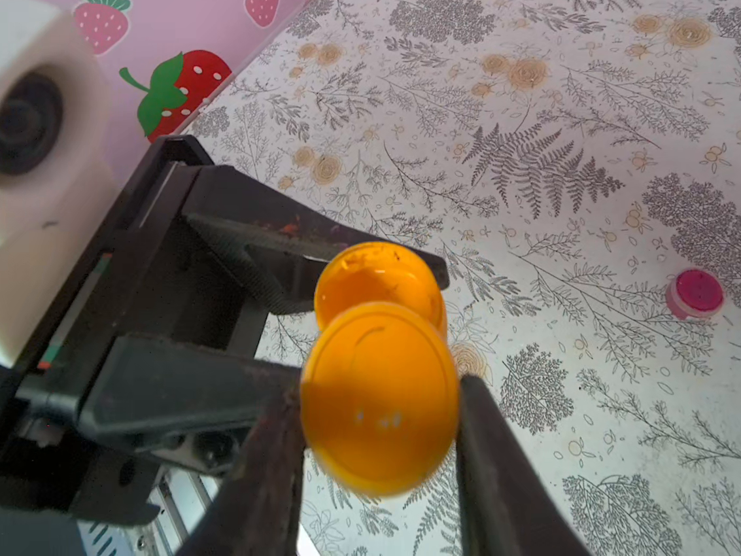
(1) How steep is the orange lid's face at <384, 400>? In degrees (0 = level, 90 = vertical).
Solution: 23 deg
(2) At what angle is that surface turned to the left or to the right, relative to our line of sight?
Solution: 2 deg left
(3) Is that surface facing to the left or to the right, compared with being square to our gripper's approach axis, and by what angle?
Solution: 3 deg left
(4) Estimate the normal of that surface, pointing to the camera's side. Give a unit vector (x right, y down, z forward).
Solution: (-0.06, 0.01, -1.00)
